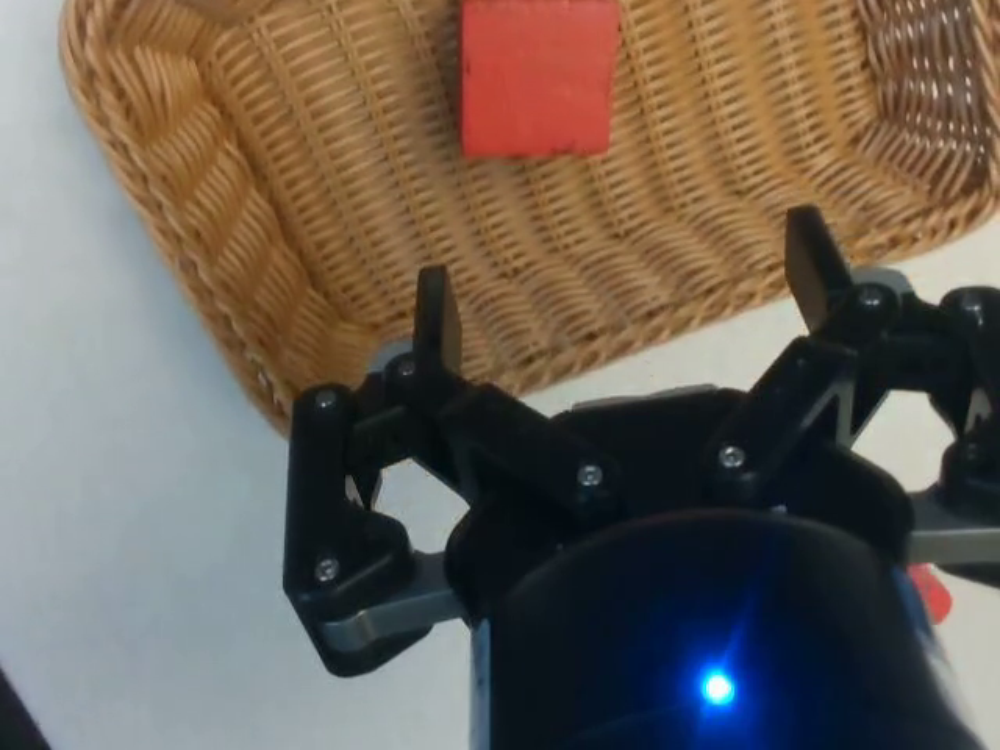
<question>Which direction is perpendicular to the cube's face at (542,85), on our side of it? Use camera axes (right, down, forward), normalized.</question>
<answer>(0.08, 0.44, -0.90)</answer>
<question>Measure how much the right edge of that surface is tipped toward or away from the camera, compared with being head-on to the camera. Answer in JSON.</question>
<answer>{"direction": "away", "degrees": 7}</answer>
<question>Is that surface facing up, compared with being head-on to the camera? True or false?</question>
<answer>false</answer>
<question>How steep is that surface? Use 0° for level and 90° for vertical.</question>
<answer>2 deg</answer>
